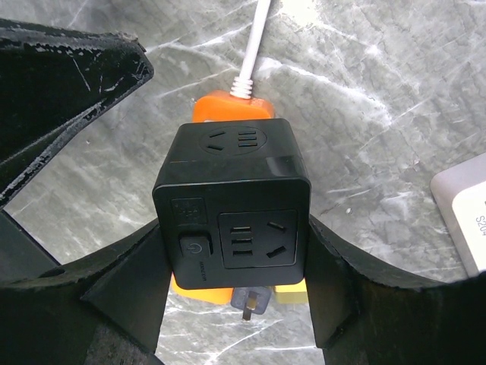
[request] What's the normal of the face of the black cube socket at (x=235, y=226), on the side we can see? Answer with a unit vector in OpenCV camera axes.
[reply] x=0.00, y=0.50, z=-0.86
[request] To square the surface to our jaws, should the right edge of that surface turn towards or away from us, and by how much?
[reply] Turn it towards us by 2 degrees
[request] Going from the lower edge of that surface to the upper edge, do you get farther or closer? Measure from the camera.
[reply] Closer
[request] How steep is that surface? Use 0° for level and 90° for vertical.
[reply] 11 degrees
